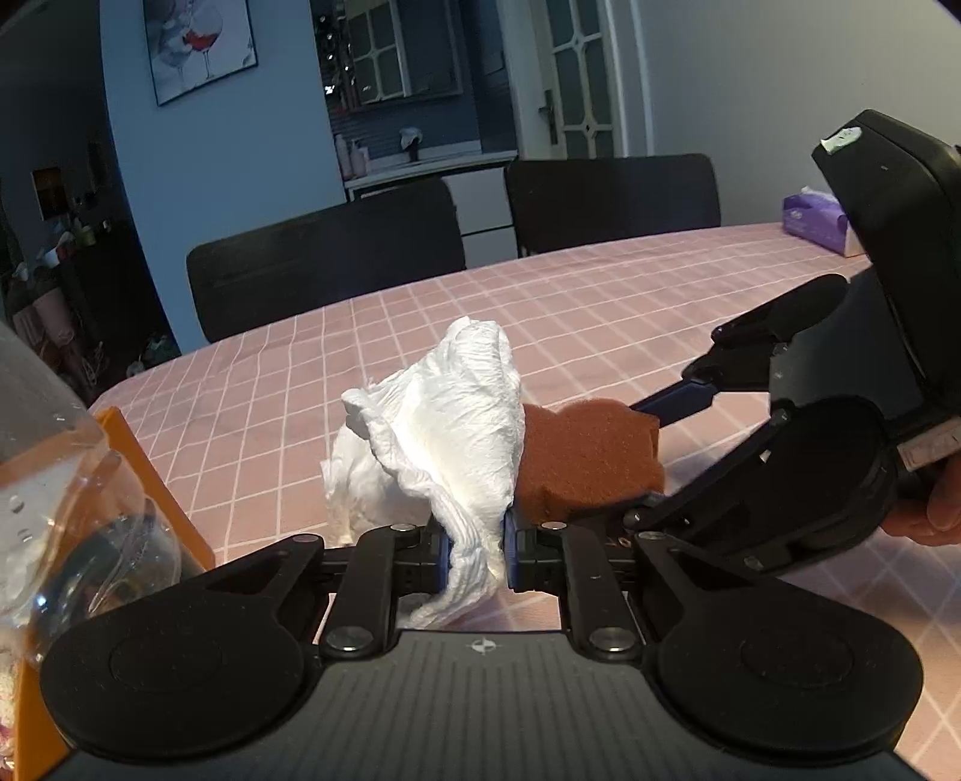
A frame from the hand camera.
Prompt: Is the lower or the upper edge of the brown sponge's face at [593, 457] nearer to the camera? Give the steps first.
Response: Normal (right, down, forward): x=-0.18, y=-0.77, z=-0.62
Result: lower

